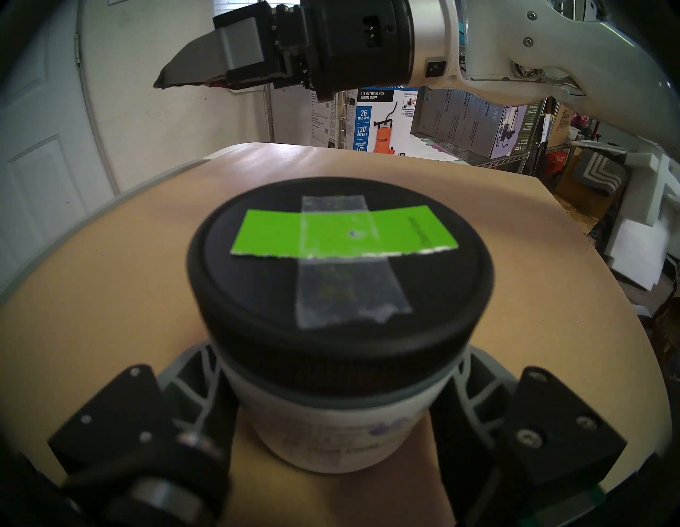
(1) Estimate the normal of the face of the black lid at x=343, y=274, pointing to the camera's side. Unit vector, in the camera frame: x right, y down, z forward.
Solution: [0.05, -0.73, -0.68]
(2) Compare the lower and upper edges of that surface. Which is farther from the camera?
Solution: The upper edge.
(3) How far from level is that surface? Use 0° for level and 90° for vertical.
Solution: 3 deg.
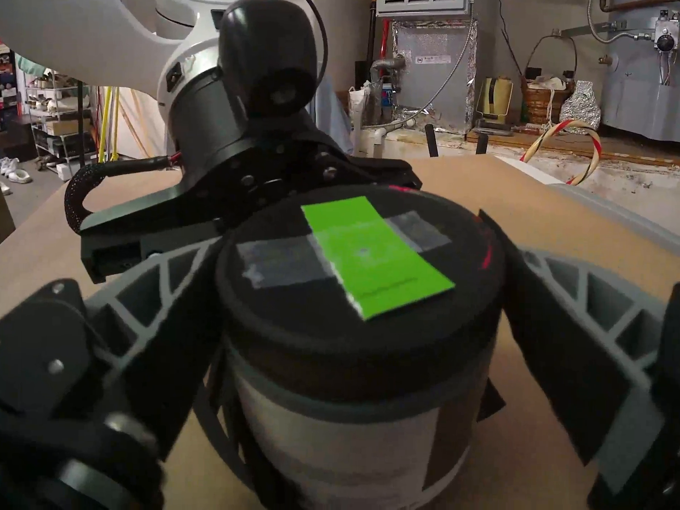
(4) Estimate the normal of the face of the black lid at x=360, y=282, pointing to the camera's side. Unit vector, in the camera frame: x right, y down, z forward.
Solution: [-0.04, -0.75, -0.66]
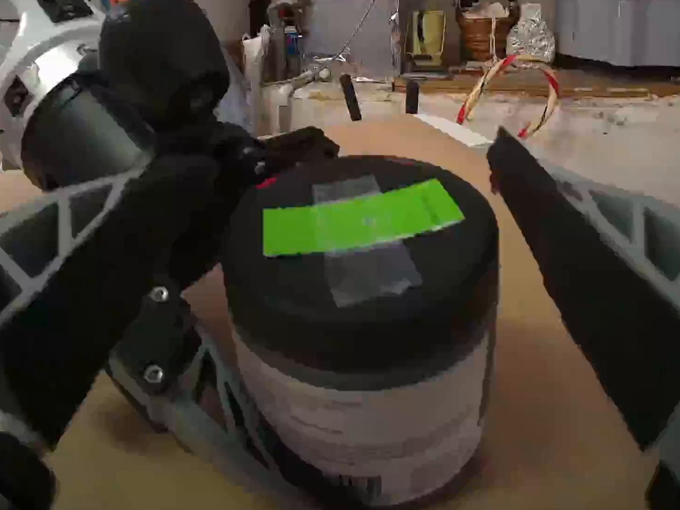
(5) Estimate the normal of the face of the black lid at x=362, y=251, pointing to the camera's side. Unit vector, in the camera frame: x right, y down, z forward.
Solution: [-0.07, -0.77, -0.64]
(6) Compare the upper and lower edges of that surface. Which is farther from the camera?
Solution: The upper edge.
